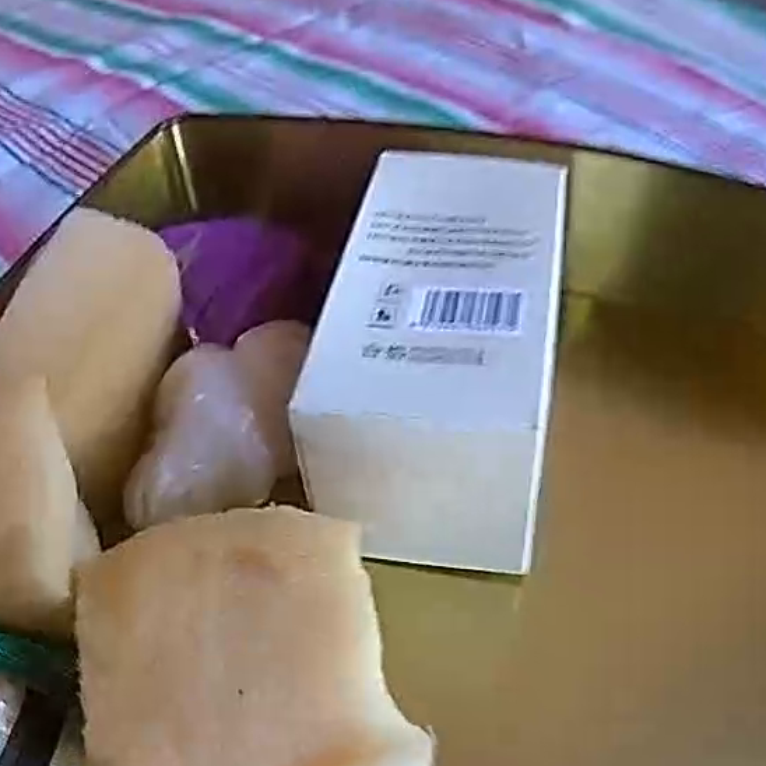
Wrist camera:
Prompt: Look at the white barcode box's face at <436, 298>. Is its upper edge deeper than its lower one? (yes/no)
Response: yes

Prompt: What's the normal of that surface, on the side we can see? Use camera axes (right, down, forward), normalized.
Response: x=-0.09, y=-0.69, z=-0.72

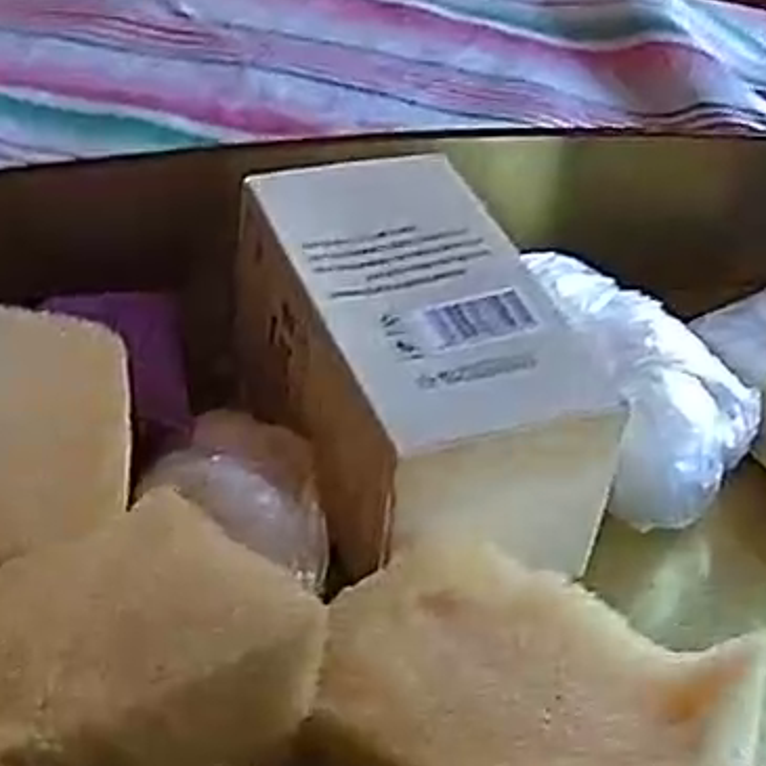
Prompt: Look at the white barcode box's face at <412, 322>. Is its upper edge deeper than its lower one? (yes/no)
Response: yes

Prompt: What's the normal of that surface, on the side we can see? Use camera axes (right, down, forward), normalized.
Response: x=0.07, y=-0.74, z=-0.66

